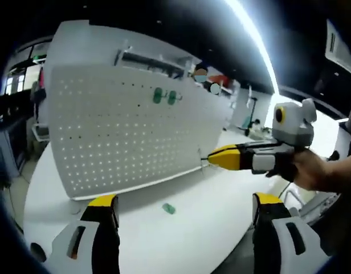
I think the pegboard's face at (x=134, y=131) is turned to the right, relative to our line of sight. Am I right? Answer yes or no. yes
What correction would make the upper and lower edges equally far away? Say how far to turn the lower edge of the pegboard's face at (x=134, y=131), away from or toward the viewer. turn it toward the viewer by 20 degrees
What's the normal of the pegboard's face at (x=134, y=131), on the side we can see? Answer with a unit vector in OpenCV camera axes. [0.61, 0.36, -0.70]
